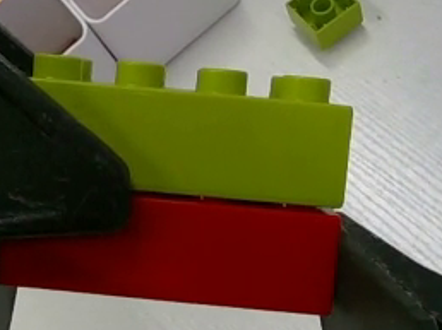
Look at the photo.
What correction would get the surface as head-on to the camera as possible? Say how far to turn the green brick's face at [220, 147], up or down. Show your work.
Normal (right, down, forward): (0.04, 0.12, -0.99)
Result: turn it 6 degrees up
